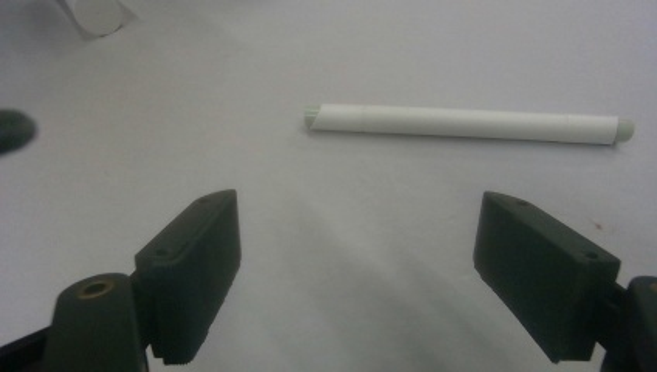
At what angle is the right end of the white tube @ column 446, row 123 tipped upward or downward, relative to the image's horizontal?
3° downward.
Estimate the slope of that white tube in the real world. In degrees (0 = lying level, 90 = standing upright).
1°.
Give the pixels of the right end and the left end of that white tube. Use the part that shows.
column 633, row 133 and column 305, row 116
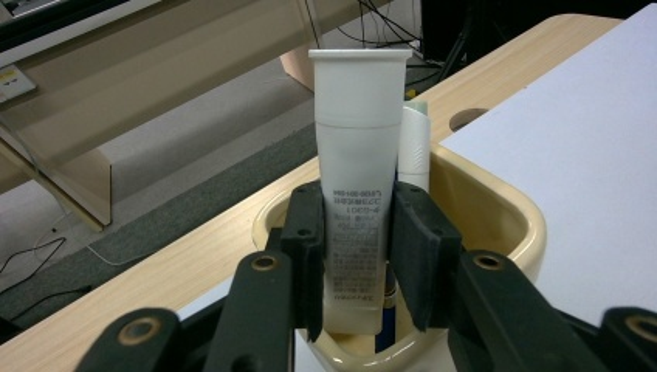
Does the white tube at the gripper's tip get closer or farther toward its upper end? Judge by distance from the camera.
Closer.
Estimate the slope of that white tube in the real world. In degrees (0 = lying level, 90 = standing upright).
60°.
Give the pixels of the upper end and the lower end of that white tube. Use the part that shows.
column 360, row 50 and column 351, row 333
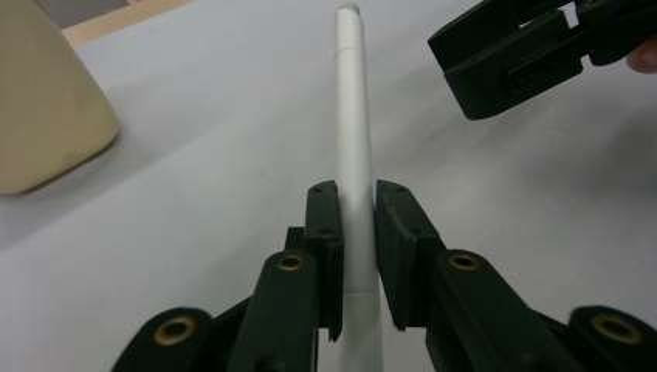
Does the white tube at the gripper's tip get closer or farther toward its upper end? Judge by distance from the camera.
Farther.
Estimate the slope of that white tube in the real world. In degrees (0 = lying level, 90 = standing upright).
14°.
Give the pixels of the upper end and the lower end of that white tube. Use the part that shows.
column 344, row 5 and column 366, row 371
